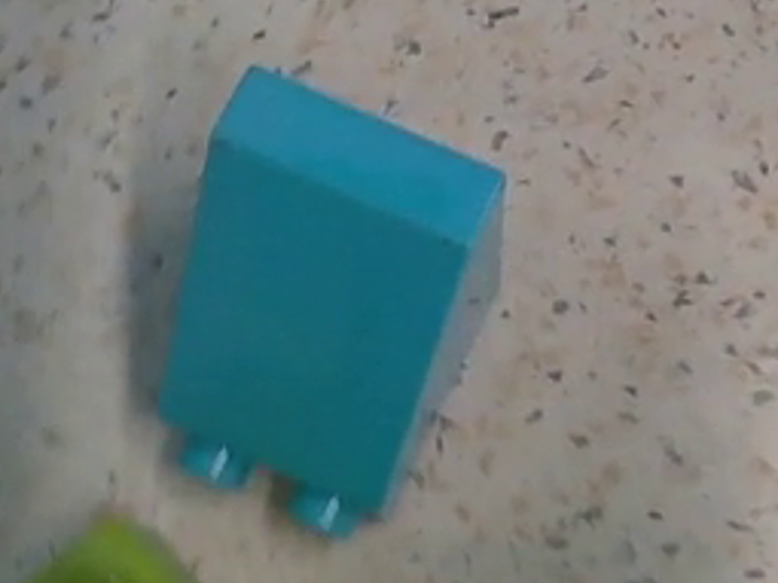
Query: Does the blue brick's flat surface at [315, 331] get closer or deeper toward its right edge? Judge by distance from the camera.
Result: closer
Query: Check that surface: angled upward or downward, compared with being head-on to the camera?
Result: down
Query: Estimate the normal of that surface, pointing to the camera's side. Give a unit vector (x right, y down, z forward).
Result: (-0.33, 0.53, -0.78)
